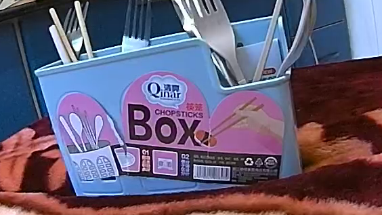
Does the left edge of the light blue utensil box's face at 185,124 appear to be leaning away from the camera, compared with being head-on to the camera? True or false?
true

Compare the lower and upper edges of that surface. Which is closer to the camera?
upper

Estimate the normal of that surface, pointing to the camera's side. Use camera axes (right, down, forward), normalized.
x=-0.19, y=0.30, z=-0.93

